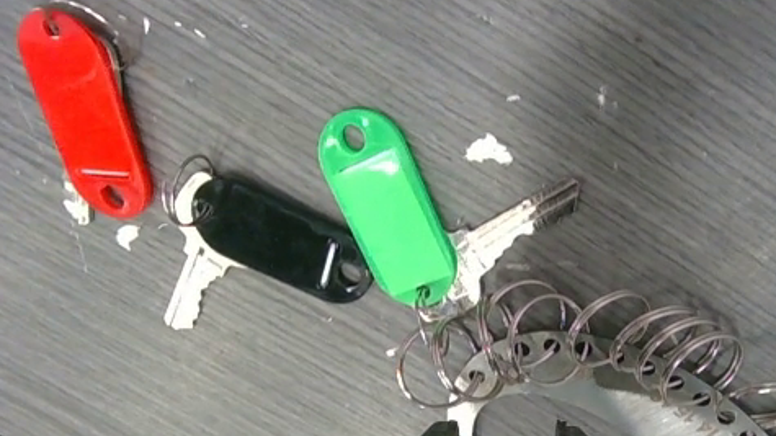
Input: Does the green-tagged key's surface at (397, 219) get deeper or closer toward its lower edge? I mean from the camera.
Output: Deeper.
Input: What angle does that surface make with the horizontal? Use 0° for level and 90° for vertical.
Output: 3°.
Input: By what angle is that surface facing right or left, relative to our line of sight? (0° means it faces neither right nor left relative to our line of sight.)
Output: 21° left.
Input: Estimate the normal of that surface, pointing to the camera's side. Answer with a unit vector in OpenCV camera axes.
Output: [-0.35, 0.28, -0.89]
